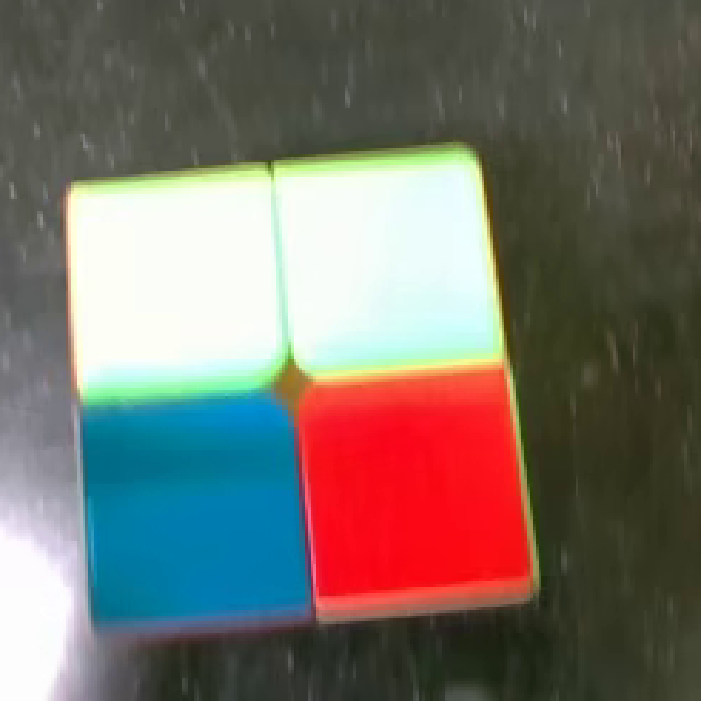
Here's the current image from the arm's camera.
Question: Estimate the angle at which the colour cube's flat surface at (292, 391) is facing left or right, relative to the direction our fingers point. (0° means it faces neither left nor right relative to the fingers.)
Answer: left by 1°

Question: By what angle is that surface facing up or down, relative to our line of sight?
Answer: up by 1°

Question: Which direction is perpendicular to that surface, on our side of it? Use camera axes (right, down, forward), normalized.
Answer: [0.03, -0.05, -1.00]

